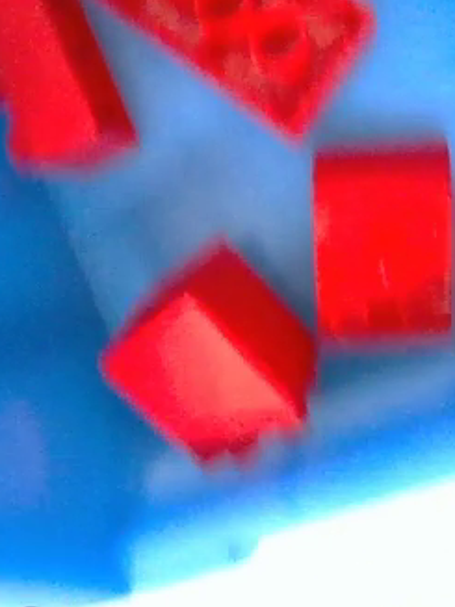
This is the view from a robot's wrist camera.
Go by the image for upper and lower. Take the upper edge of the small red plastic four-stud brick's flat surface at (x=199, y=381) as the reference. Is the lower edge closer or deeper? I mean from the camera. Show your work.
Normal (right, down, forward): [-0.22, 0.18, -0.96]
Result: deeper
